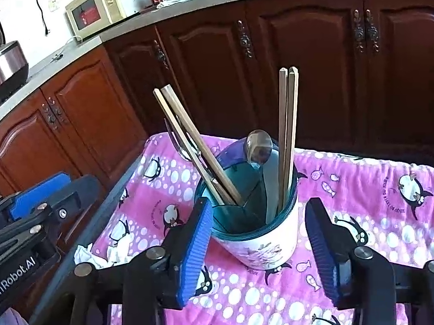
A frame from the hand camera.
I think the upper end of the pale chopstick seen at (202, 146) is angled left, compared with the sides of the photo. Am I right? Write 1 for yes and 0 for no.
1

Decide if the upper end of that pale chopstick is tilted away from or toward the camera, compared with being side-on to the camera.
toward

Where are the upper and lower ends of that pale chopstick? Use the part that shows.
(164, 86) and (241, 206)

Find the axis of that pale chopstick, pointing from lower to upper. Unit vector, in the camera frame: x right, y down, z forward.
x=-0.50, y=-0.78, z=-0.37

